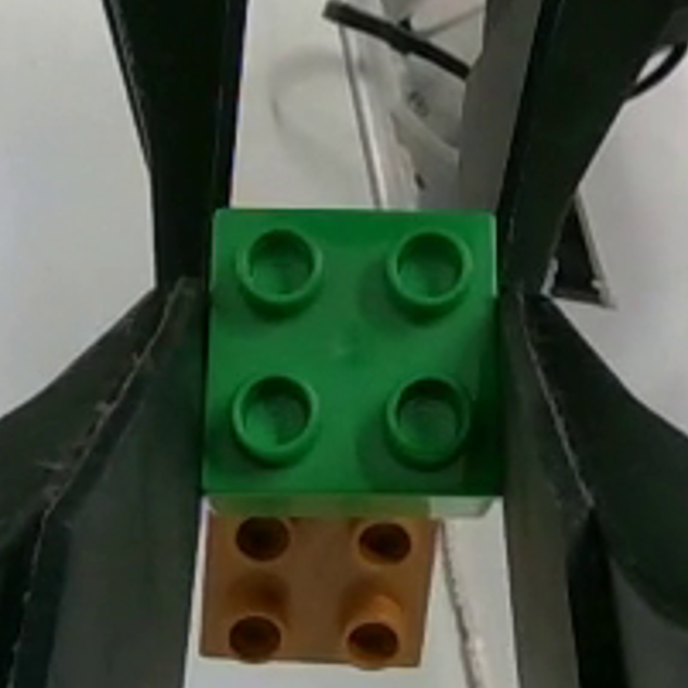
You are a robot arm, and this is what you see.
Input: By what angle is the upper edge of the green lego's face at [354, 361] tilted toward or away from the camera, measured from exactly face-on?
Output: 12 degrees away from the camera
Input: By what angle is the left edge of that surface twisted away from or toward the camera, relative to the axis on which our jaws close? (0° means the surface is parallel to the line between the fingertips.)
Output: 2 degrees toward the camera
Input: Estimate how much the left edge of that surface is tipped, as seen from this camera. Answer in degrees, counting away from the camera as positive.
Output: 1
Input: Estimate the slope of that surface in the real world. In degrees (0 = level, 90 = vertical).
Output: 43 degrees
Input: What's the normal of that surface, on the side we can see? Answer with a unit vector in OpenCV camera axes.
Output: x=-0.02, y=-0.22, z=-0.97
